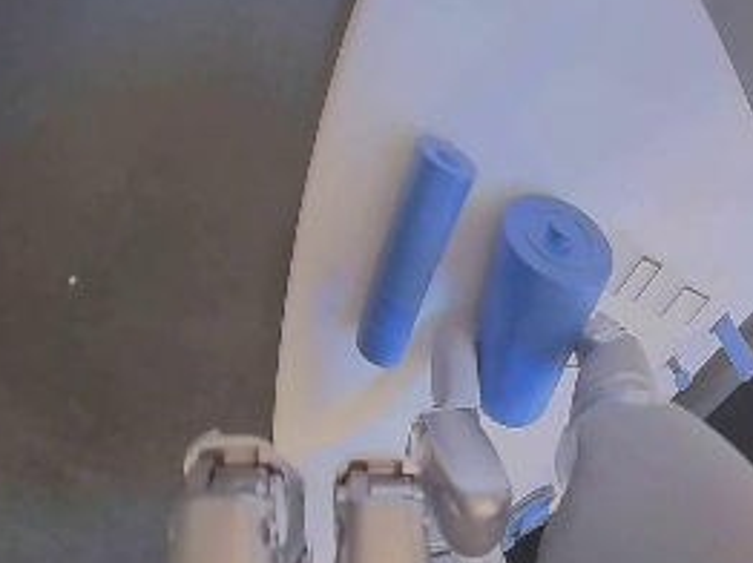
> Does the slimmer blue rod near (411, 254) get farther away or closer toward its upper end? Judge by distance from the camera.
Closer
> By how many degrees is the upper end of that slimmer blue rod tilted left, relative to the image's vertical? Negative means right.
-20
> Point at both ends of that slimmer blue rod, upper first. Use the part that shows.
(453, 146) and (374, 364)
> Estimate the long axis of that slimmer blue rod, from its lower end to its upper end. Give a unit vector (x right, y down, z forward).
x=0.29, y=-0.79, z=-0.53
